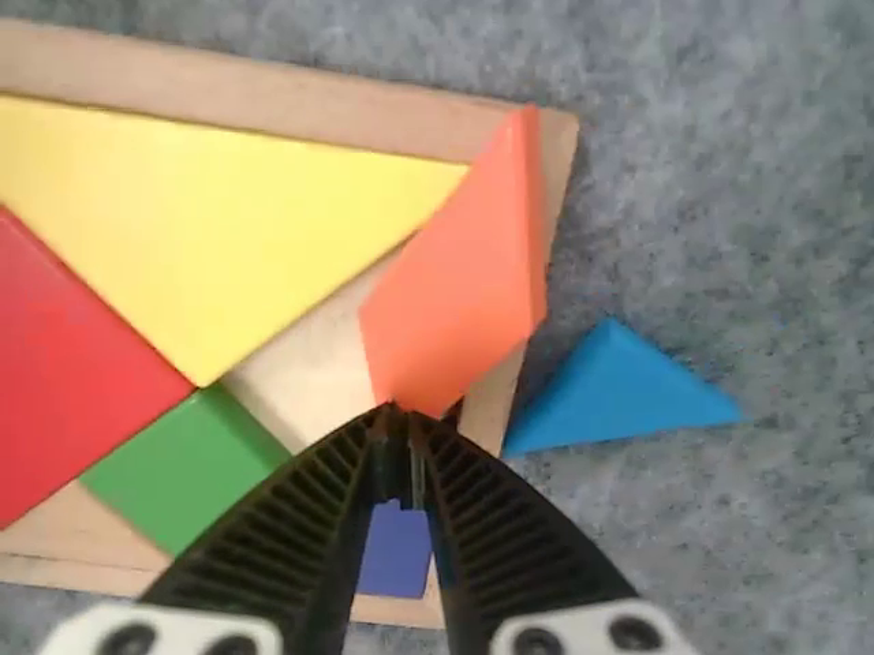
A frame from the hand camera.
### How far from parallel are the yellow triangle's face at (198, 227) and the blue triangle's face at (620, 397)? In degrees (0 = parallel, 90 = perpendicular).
2°

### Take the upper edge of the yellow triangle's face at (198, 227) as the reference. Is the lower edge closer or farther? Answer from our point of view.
farther

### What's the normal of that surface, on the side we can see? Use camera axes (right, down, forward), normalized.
x=-0.06, y=0.42, z=-0.91

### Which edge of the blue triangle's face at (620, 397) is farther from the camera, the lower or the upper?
lower

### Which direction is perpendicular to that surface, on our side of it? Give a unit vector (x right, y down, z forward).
x=-0.07, y=0.44, z=-0.90

